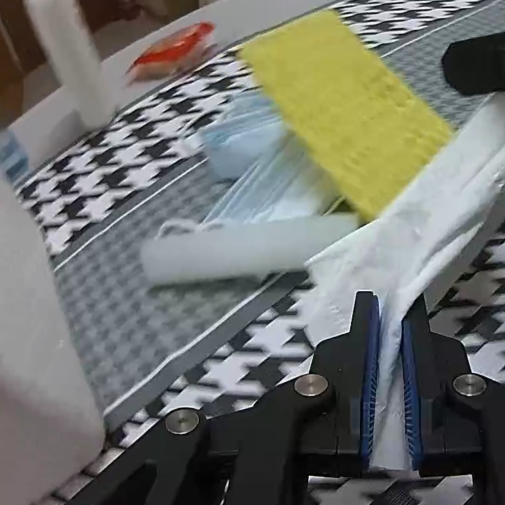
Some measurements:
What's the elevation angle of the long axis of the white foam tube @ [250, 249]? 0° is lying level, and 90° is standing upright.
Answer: 4°
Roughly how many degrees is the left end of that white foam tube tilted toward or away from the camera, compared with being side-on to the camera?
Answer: 22° away from the camera
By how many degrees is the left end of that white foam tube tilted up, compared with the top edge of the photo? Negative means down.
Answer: -9
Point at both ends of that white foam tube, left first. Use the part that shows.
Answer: [142, 266] and [359, 230]
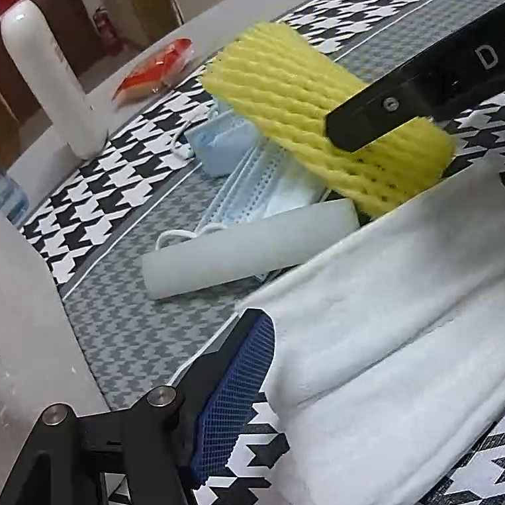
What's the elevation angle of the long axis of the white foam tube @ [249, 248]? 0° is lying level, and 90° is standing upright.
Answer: 4°
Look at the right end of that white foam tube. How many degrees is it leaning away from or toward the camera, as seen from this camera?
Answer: 24° toward the camera
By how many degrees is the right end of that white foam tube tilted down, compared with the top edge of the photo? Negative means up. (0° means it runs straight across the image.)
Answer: -17
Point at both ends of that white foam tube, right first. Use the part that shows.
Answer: [357, 215] and [144, 282]
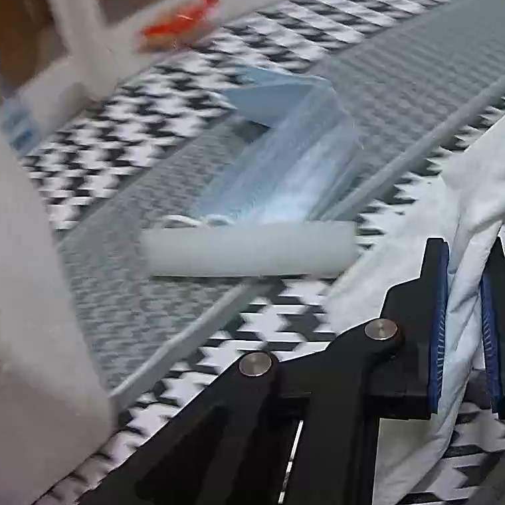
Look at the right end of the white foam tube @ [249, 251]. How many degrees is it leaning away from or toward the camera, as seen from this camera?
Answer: 22° toward the camera
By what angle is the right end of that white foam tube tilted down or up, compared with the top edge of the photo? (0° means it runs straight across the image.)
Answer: 0°
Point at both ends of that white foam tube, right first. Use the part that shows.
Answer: [358, 248] and [141, 249]
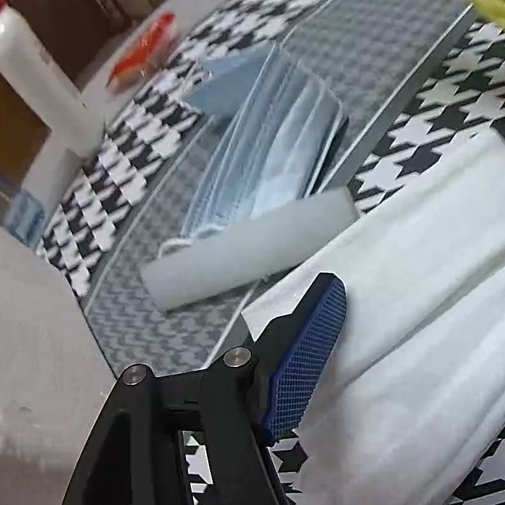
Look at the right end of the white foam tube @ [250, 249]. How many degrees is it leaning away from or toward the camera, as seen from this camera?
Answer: 31° toward the camera
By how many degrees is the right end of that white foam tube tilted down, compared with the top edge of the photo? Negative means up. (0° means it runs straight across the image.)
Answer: -24
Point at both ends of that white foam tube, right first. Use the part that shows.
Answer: [354, 204] and [148, 295]
